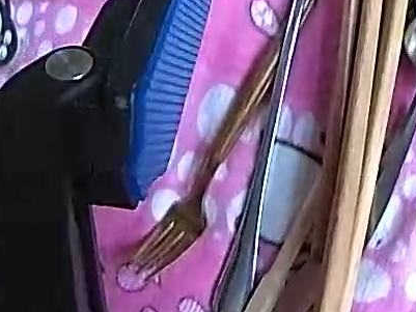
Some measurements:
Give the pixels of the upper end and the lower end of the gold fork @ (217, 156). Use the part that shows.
(284, 27) and (148, 280)
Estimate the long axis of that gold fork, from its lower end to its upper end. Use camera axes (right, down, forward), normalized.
[0.46, -0.88, -0.15]
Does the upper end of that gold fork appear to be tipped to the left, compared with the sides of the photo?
no
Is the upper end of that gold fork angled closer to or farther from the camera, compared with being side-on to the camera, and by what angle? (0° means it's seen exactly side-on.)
9° closer
